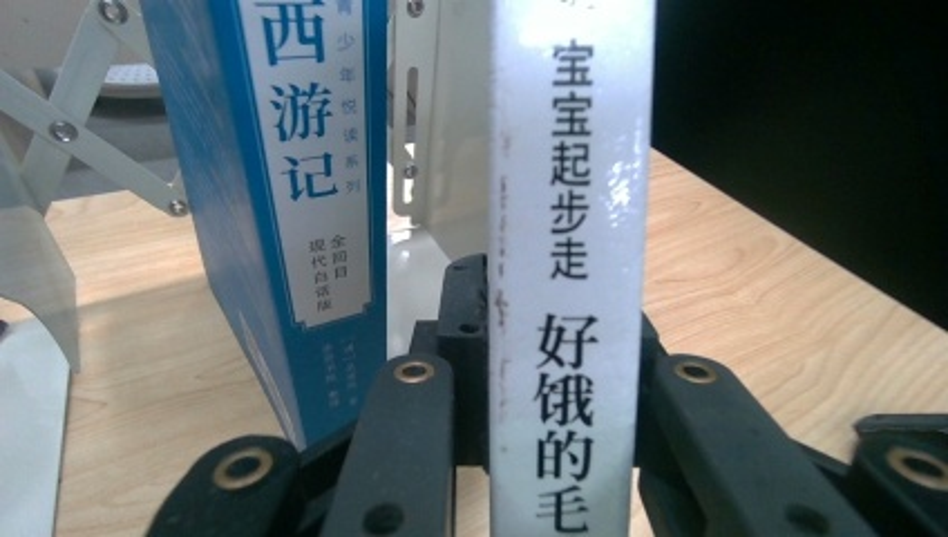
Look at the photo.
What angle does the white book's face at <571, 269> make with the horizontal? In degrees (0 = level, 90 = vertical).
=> 59 deg
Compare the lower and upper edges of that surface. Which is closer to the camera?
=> Upper
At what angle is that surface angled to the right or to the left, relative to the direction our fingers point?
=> 1 deg left
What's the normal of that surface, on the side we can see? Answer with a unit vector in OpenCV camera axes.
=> x=-0.02, y=0.18, z=-0.98
